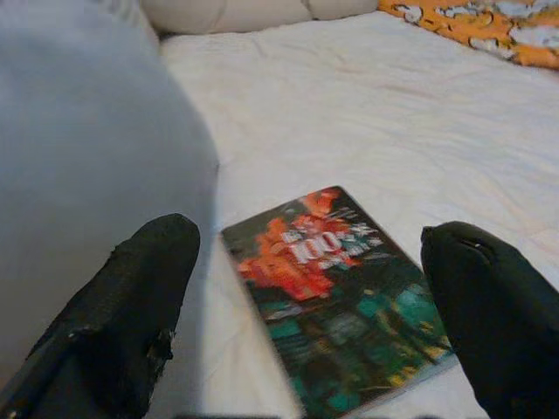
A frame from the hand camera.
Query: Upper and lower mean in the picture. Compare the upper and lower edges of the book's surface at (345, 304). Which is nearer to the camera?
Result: The lower edge.
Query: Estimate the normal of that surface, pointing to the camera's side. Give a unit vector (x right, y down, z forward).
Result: (-0.05, -0.73, -0.68)
